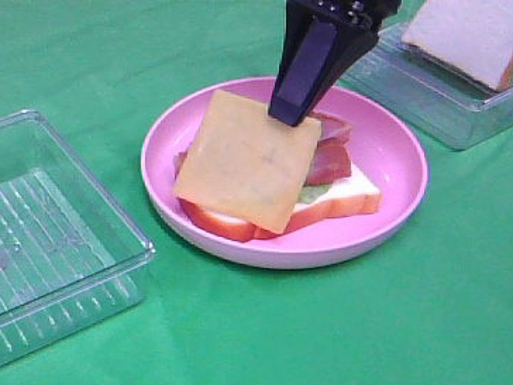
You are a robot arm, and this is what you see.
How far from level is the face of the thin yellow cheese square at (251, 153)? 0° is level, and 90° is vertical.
31°
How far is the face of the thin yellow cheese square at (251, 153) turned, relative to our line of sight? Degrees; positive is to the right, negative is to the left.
-4
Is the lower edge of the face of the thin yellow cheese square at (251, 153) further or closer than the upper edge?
Closer
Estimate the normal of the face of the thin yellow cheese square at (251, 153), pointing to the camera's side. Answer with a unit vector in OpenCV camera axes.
(-0.05, -0.35, -0.94)
